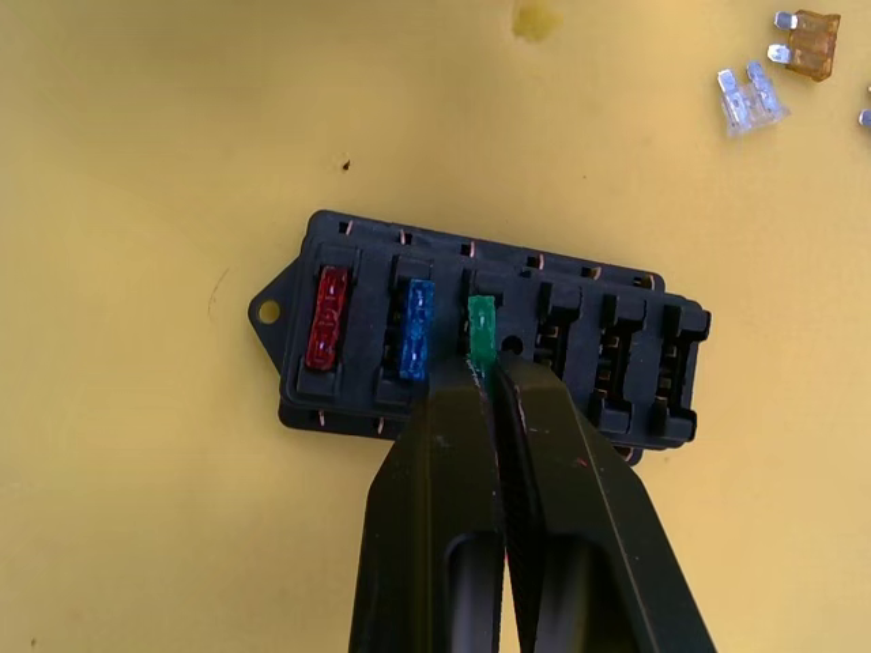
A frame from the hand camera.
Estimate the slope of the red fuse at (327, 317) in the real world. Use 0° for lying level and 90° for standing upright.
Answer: 4°
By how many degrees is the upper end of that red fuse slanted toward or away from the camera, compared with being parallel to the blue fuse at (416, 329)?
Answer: away by 5°
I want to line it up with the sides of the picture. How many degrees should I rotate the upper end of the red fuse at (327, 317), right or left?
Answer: turn it left by 10°
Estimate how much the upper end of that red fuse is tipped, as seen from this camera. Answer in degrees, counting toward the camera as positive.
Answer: -4
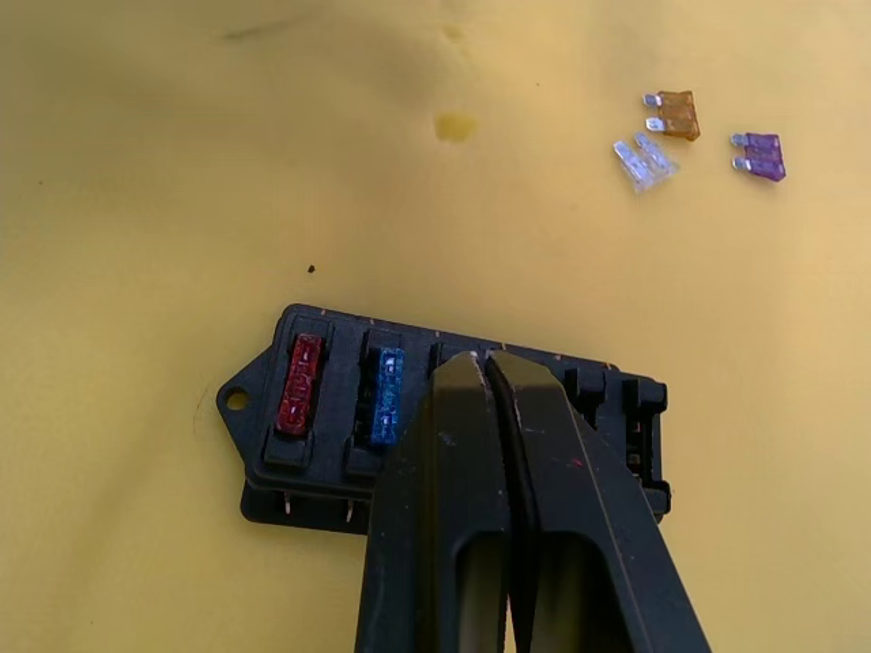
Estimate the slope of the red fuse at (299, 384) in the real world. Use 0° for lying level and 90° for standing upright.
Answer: 2°
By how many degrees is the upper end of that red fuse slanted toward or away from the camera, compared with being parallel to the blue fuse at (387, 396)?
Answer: toward by 4°
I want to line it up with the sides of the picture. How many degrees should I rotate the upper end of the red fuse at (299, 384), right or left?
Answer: turn it left by 12°
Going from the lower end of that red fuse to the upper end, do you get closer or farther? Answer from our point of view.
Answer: farther
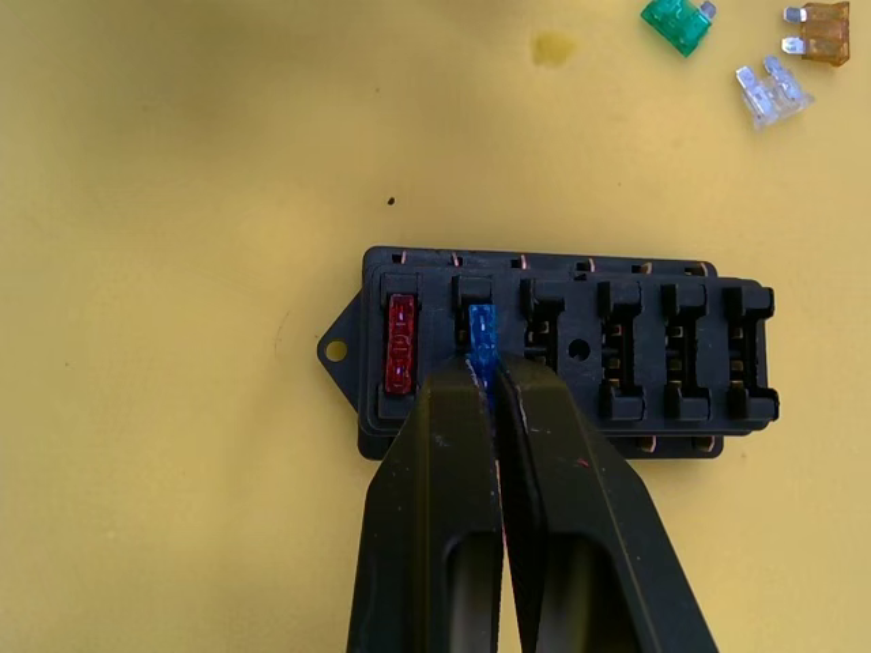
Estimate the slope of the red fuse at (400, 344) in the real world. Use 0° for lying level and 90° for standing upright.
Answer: 0°
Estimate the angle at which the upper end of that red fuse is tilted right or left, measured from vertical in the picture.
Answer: right by 2°
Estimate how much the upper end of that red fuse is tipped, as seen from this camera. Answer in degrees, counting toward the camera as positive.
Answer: -4
